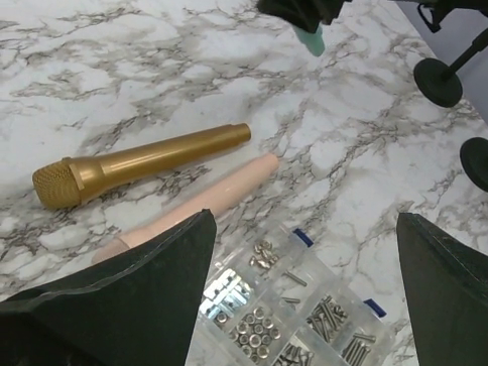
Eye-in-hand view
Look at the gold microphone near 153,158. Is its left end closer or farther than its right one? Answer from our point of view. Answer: Closer.
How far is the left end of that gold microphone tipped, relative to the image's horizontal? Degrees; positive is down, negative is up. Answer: 17
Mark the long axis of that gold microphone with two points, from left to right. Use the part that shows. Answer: 37,192 and 249,129
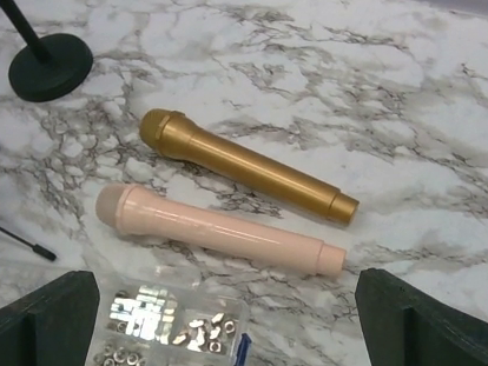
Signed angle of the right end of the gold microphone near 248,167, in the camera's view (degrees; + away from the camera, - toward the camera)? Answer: -20
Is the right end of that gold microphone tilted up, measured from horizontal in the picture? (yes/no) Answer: No.
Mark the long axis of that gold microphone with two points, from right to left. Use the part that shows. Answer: 353,213 and 142,120
